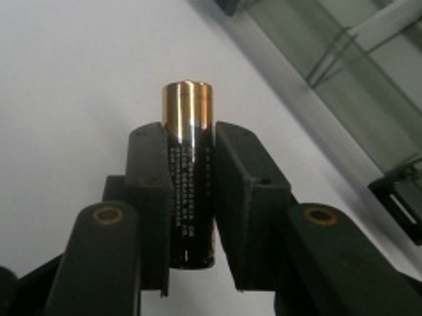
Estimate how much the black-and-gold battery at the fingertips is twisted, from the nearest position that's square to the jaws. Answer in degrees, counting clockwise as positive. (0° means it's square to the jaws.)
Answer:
-3
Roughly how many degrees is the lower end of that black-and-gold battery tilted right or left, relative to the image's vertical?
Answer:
3° right
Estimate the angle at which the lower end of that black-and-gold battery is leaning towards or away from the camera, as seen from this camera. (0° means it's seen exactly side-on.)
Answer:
4° towards
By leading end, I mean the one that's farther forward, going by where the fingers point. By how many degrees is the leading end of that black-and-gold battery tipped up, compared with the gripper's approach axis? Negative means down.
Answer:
64
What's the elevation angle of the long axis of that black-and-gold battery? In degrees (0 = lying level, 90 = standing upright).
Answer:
9°
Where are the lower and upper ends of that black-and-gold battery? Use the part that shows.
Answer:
(197, 267) and (187, 81)
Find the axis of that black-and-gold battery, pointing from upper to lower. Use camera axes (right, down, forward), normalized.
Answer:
x=0.06, y=0.99, z=-0.10
